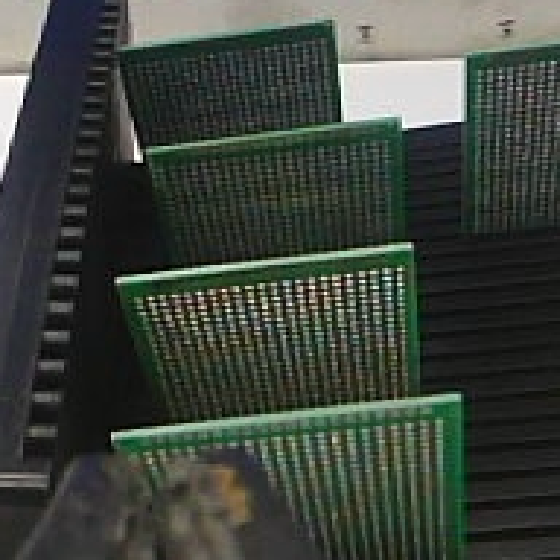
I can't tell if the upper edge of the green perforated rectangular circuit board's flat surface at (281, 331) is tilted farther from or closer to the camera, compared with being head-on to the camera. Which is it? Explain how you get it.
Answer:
Normal (right, down, forward): [0.14, 0.74, -0.66]
Result: closer
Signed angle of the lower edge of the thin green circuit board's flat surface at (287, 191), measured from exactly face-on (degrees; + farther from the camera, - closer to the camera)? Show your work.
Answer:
Normal (right, down, forward): [0.12, 0.73, -0.67]
Result: 44
